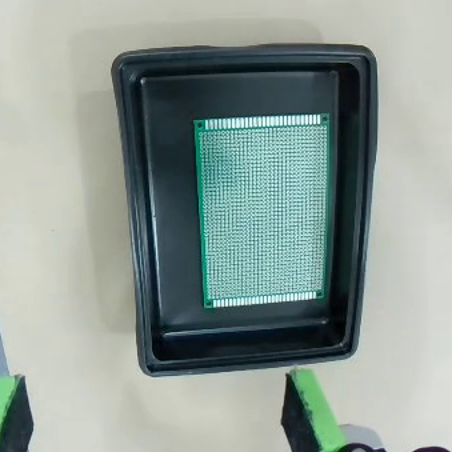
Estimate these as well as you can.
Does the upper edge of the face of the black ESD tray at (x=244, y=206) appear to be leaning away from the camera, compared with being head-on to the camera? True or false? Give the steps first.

Normal (right, down, forward): (0.12, 0.33, -0.93)
Result: false

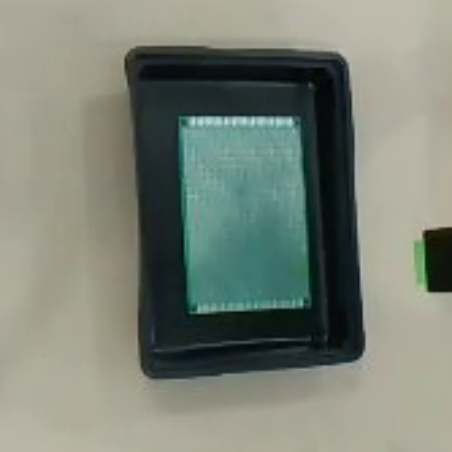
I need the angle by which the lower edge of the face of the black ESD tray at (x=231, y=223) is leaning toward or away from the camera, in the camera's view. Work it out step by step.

Normal (right, down, forward): (0.29, -0.07, -0.96)
Result: 4 degrees toward

